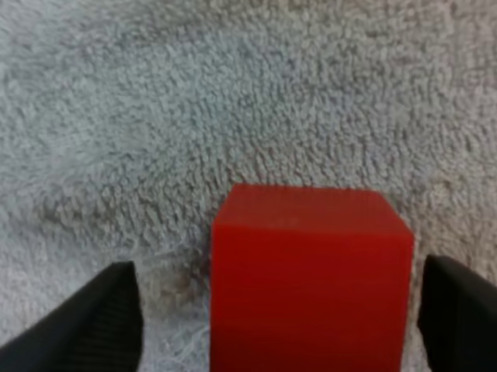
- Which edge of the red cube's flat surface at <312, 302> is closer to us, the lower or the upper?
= The upper edge.
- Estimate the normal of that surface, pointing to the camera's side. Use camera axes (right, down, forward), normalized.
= [-0.05, 0.16, -0.99]
